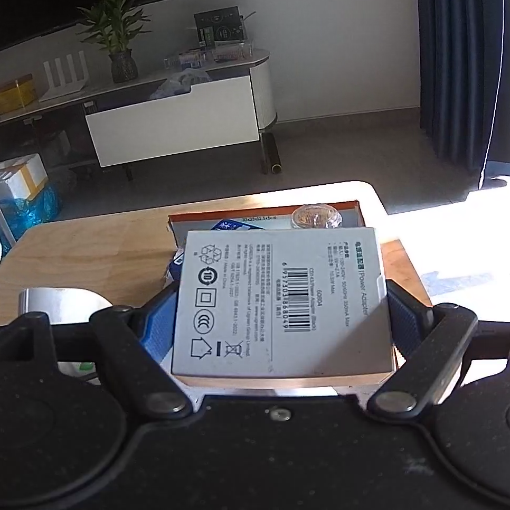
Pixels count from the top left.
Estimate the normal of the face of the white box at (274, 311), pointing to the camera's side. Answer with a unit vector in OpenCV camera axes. (-0.07, -0.47, -0.88)
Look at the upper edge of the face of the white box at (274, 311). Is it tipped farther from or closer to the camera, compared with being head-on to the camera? Farther
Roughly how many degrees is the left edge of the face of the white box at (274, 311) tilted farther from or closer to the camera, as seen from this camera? Farther by 2 degrees
